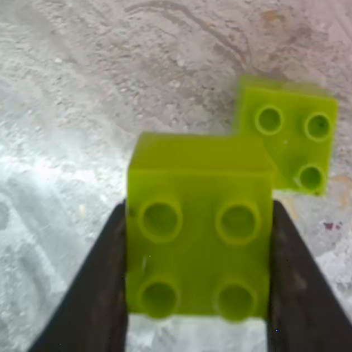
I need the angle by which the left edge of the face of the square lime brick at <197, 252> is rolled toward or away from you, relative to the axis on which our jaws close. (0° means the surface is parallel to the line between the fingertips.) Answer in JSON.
{"direction": "away", "degrees": 3}

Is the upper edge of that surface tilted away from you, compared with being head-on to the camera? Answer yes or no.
No

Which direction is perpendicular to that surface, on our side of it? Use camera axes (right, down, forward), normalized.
(-0.10, 0.33, -0.94)

